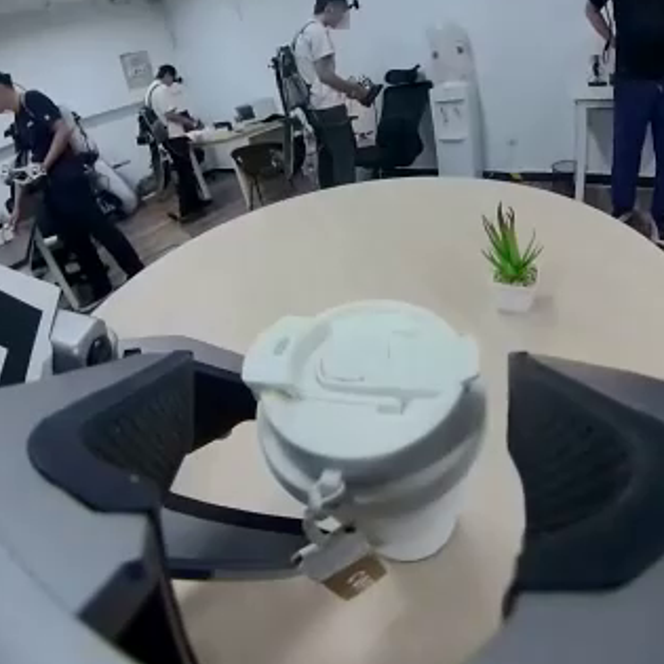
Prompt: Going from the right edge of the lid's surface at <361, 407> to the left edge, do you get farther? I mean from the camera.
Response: Yes.

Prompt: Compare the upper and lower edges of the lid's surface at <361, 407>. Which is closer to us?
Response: Lower.

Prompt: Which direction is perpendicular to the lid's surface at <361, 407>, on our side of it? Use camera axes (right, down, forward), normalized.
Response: x=-0.20, y=-0.69, z=-0.70

